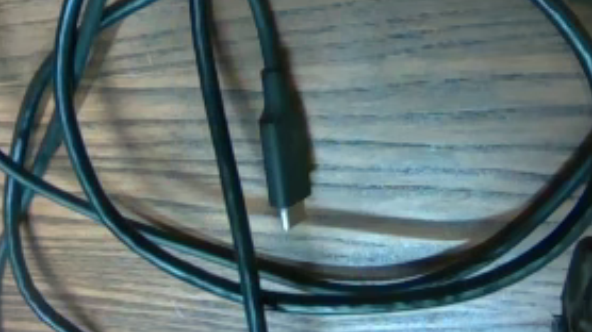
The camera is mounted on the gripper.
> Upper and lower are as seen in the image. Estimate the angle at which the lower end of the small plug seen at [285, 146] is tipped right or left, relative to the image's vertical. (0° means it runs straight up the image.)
right by 6°
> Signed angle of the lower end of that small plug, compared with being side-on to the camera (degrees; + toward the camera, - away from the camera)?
-20
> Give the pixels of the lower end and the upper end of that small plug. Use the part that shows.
[294, 228] and [276, 68]
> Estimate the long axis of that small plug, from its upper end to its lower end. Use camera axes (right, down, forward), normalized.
(0.10, 0.93, 0.36)
